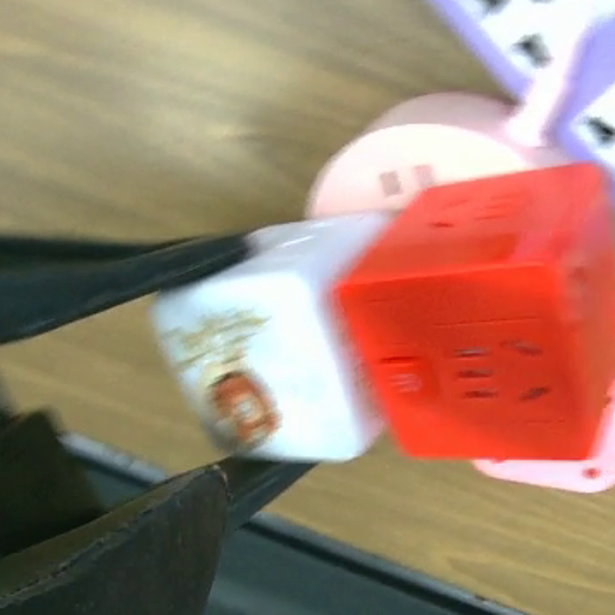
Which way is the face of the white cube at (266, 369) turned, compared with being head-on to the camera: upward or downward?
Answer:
Down.
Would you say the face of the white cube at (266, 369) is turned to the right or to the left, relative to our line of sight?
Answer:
Left.
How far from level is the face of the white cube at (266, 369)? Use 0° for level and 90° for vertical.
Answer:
10 degrees.
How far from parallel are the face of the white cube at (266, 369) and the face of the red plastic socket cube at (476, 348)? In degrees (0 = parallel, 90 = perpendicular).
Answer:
10 degrees.
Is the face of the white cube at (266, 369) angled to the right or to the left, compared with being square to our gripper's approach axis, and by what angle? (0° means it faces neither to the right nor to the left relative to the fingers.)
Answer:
21 degrees left.
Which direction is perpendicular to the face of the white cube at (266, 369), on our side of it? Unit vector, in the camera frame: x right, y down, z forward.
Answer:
x=-0.50, y=0.35, z=-0.79
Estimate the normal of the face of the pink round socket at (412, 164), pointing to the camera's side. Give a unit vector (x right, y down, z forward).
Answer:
x=-0.46, y=0.36, z=-0.81
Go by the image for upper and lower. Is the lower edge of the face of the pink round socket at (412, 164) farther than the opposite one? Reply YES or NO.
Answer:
YES
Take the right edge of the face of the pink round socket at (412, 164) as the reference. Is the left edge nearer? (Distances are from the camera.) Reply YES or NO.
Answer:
NO
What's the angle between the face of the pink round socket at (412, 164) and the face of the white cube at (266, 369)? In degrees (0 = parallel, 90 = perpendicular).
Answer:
2 degrees.
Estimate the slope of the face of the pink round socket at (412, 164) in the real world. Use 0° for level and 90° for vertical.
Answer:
8 degrees.
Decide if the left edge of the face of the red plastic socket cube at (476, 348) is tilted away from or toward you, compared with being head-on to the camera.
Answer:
Away.
